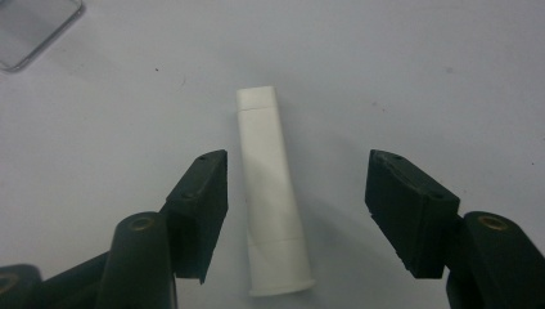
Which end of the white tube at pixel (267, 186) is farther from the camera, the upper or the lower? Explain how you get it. Ends: lower (279, 293); upper (255, 87)
Axis, upper to lower (right, down, forward): x=0.12, y=0.93, z=-0.34
Result: Upper
